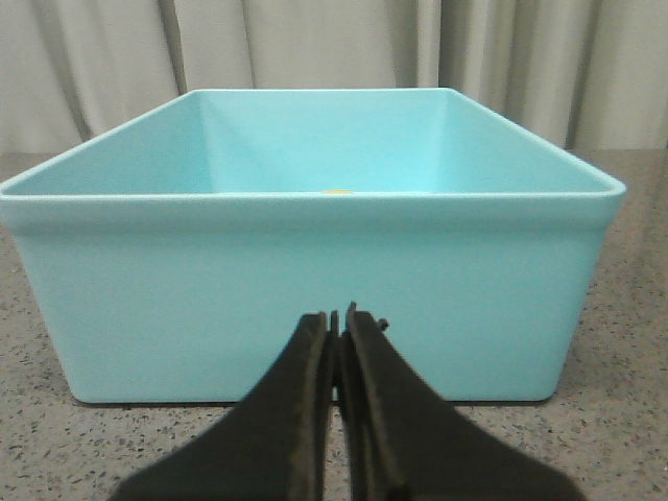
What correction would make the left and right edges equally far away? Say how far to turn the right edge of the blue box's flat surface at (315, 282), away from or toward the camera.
turn it away from the camera by 2°
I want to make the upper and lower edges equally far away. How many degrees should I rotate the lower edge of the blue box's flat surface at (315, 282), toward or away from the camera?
turn it toward the camera by 34°
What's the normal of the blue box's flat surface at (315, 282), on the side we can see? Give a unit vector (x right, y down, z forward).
(0.00, 0.50, -0.87)
